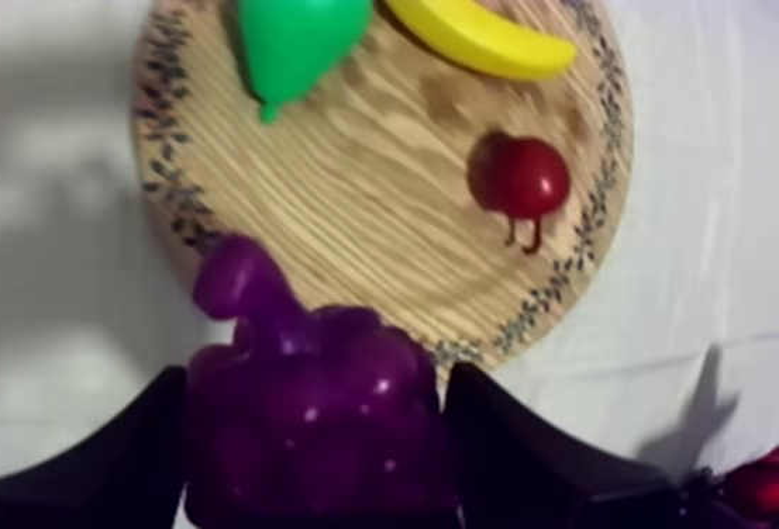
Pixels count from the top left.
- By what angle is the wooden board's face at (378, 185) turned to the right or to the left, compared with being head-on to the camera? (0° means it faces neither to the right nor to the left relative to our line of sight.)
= right by 22 deg
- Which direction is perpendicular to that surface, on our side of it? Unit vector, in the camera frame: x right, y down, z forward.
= x=0.39, y=0.18, z=-0.90
